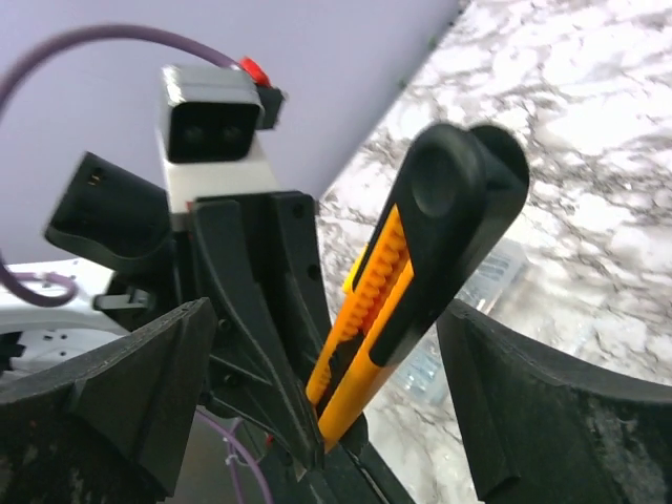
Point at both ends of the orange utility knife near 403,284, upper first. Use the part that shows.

495,126 and 311,439

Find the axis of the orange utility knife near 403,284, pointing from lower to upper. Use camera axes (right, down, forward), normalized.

(0.24, -0.66, -0.71)

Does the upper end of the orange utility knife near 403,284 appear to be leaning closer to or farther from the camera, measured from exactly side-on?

closer

